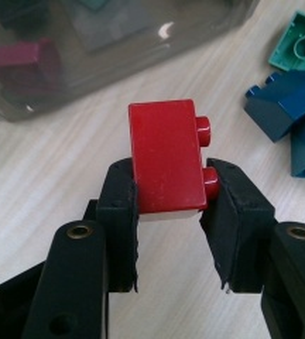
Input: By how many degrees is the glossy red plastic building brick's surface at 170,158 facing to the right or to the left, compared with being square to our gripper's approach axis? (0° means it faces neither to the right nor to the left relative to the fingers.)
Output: 2° left
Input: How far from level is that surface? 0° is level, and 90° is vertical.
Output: 4°
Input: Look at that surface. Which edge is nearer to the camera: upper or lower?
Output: lower
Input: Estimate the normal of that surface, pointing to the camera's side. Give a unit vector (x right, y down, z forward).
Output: (-0.02, -0.24, -0.97)
